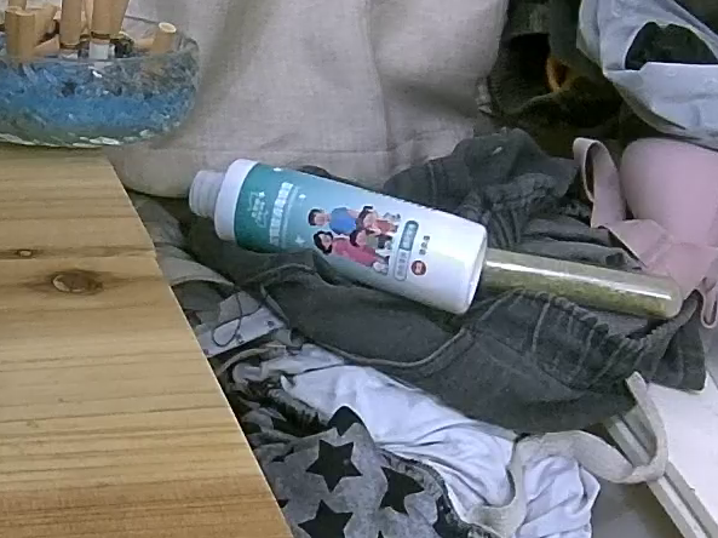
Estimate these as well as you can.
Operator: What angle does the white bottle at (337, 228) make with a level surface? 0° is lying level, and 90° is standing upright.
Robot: 0°
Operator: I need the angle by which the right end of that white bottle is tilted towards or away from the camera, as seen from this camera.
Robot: 12° towards the camera
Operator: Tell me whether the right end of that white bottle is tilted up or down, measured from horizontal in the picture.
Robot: Down
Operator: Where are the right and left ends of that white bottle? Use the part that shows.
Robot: (480, 279) and (191, 184)
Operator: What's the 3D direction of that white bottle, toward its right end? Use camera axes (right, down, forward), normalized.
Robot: [0.94, 0.30, -0.17]
